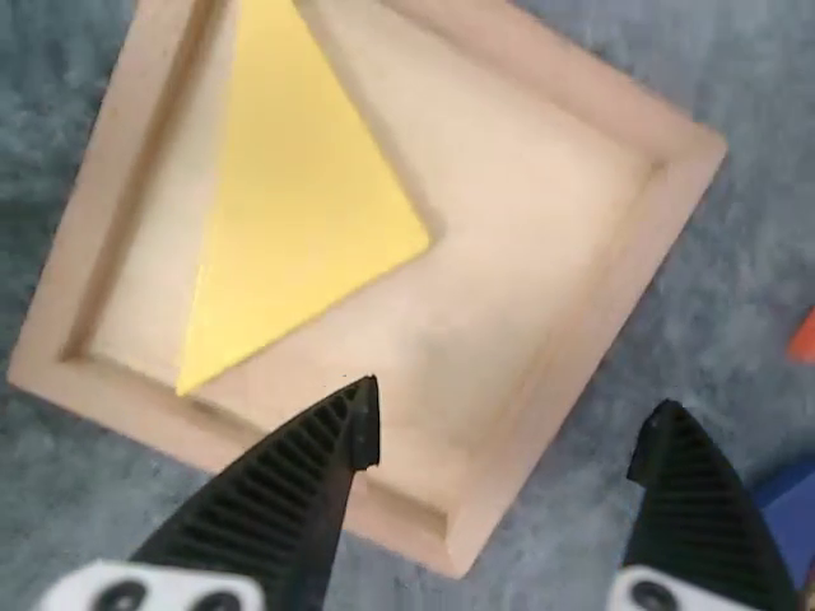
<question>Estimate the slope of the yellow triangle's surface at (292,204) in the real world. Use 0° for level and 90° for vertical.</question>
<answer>6°</answer>
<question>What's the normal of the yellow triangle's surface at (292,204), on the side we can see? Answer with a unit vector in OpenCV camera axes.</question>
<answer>x=-0.05, y=0.23, z=-0.97</answer>
